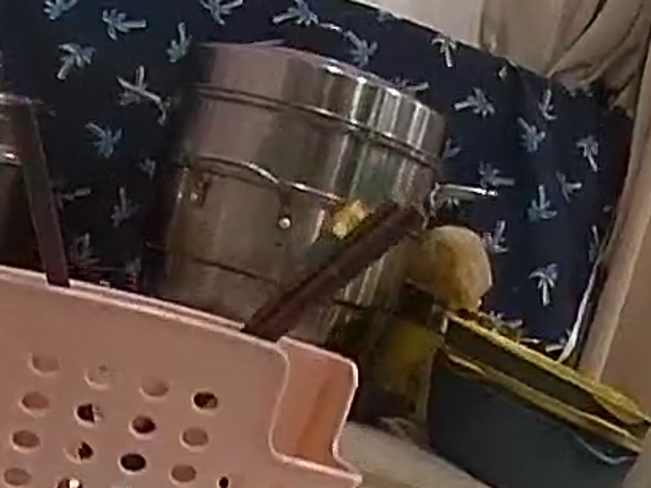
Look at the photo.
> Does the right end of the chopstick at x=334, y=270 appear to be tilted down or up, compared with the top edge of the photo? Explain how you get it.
Ends: right x=418, y=205; left x=251, y=338
Result: Up.
